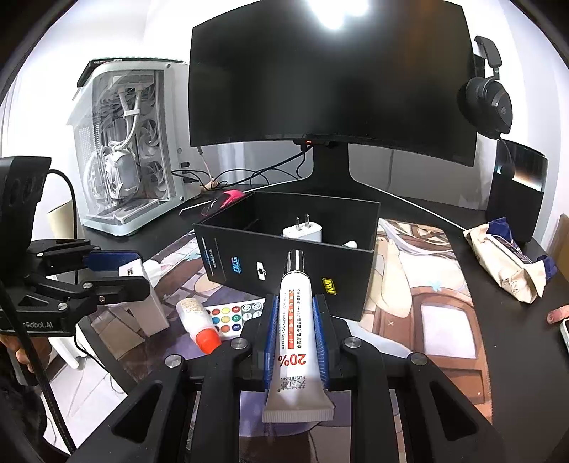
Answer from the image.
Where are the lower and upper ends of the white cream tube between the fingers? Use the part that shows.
(296, 423) and (295, 250)

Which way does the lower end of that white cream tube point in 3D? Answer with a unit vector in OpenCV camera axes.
(-0.04, 0.57, -0.82)

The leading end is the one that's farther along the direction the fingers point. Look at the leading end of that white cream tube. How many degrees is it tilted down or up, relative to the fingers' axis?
25 degrees up.

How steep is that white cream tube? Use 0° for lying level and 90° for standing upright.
9 degrees.

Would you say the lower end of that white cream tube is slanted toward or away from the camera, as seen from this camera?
Toward.

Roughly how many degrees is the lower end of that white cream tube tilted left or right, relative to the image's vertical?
0 degrees.

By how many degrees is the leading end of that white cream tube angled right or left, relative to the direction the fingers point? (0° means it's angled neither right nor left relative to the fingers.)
0 degrees.

